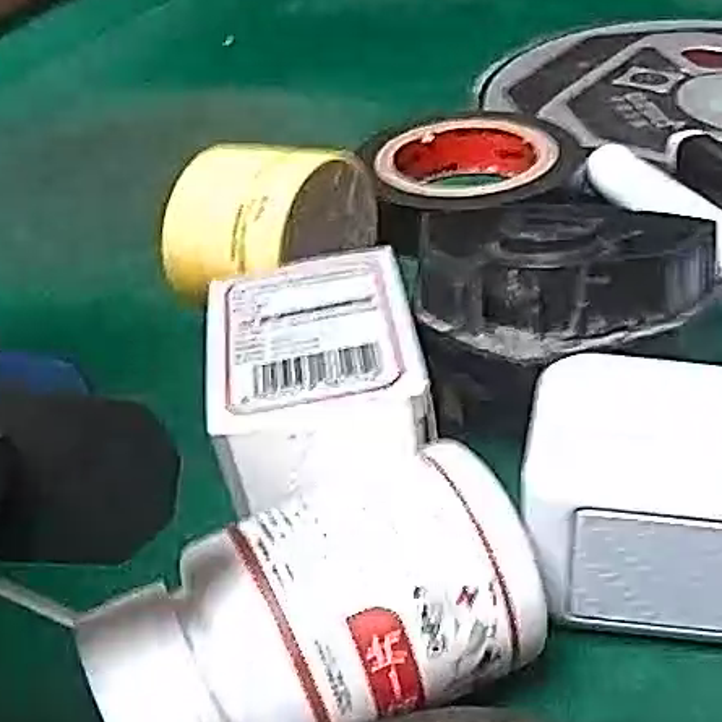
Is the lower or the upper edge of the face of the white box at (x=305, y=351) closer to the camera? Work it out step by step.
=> Normal (right, down, forward): x=-0.13, y=-0.80, z=-0.59
Result: the lower edge
